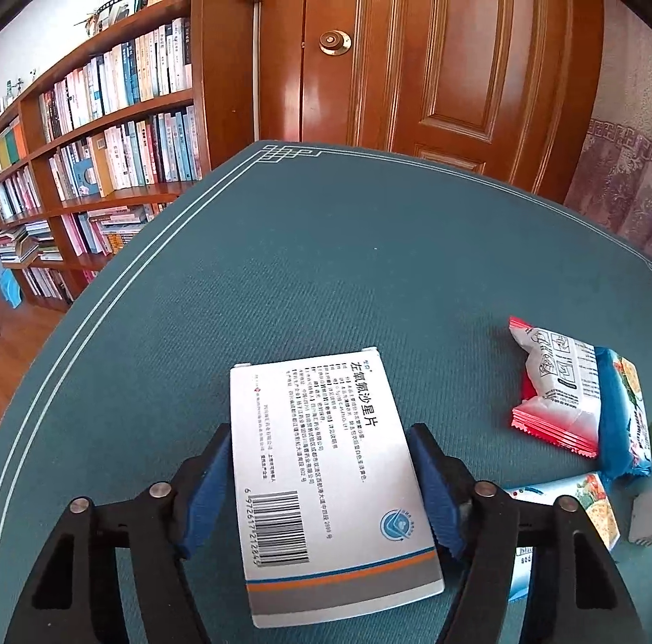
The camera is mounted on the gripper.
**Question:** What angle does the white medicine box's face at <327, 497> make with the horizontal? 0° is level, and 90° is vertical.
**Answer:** 2°

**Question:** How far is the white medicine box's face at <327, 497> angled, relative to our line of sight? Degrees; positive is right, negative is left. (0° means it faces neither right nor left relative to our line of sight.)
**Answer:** 1

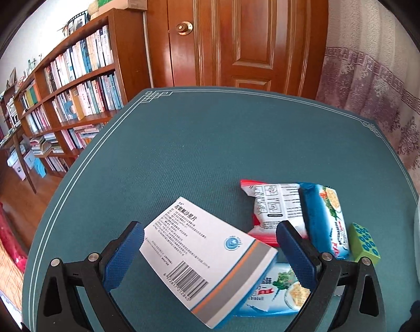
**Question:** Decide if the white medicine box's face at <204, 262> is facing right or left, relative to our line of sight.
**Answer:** left

